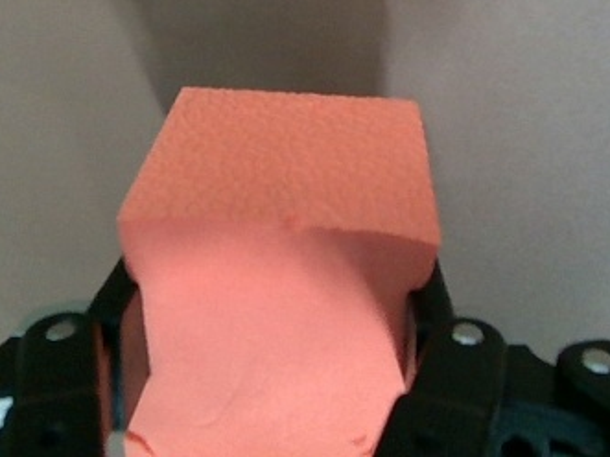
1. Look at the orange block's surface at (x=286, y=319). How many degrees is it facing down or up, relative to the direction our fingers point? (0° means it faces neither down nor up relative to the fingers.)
down by 12°
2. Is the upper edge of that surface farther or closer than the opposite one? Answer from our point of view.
closer
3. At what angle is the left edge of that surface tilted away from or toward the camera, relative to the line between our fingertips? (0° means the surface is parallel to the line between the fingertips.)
away by 1°
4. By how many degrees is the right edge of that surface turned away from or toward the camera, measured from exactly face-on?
toward by 5°
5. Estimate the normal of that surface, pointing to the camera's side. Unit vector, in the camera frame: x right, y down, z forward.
x=-0.04, y=0.55, z=-0.84
